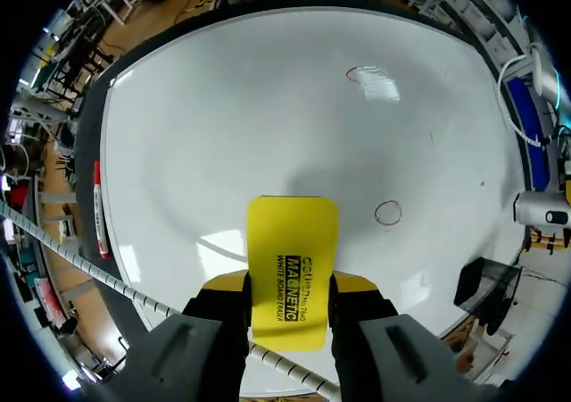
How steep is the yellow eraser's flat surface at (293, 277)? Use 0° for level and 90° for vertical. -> 1 degree
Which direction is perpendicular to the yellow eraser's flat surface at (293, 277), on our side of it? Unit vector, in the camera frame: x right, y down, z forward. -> (-0.02, 0.01, -1.00)
